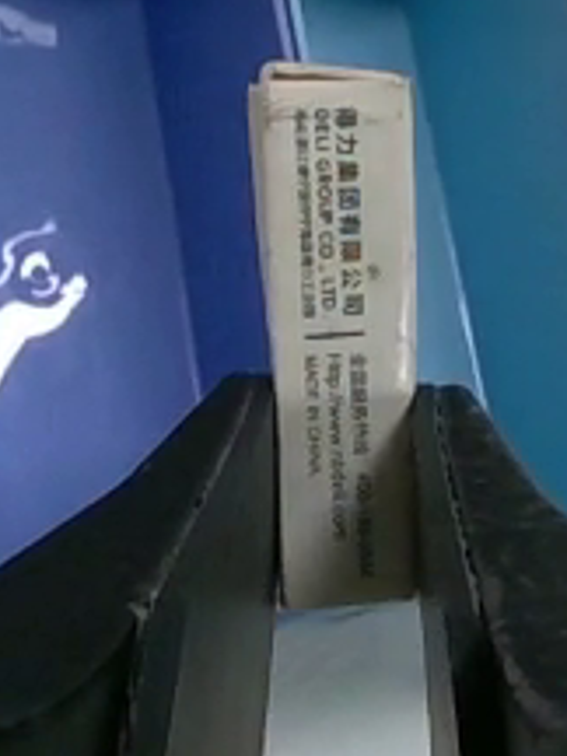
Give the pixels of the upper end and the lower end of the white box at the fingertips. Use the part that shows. <341, 63> and <340, 607>
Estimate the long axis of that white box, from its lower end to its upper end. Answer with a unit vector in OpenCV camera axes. (-0.01, -0.98, -0.18)
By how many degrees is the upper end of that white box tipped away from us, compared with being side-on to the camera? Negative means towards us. -9
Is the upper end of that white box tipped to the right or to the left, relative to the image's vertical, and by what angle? 0°
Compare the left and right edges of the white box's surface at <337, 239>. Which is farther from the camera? right
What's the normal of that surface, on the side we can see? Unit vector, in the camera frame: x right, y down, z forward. (0.11, 0.12, -0.99)
